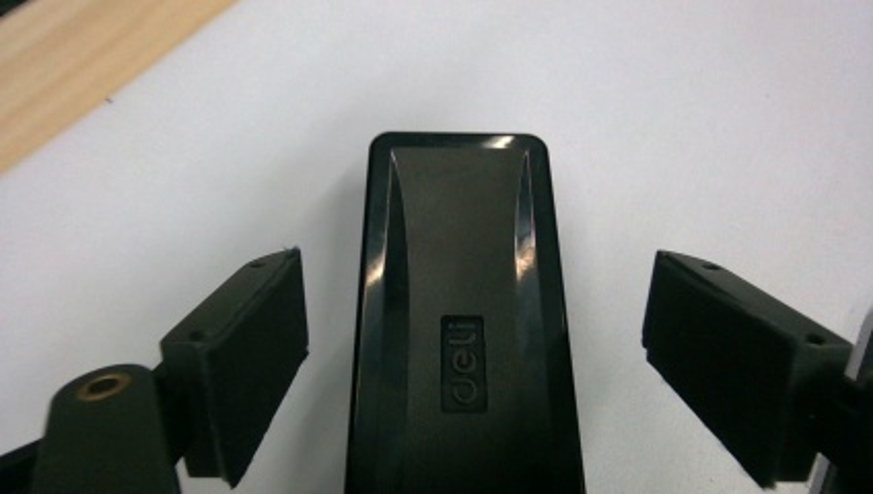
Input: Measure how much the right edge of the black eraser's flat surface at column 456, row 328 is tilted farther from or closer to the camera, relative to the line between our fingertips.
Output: 0°.
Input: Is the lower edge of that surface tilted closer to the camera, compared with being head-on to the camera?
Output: Yes.
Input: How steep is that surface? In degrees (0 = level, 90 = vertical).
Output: 1°.
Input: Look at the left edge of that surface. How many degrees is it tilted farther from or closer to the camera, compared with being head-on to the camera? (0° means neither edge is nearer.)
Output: Closer to the camera by 3°.
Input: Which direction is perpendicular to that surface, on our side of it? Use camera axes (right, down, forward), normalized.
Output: (0.00, -0.38, -0.92)
